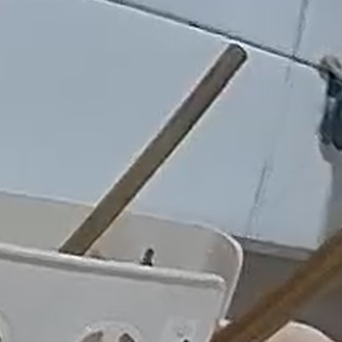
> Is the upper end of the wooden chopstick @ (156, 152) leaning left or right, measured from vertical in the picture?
right
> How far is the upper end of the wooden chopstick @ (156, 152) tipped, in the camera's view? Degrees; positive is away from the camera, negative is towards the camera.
5
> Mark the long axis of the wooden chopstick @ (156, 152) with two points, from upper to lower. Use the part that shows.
(241, 46) and (67, 257)
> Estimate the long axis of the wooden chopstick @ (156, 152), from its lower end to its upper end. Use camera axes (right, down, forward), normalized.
x=0.67, y=-0.74, z=0.08
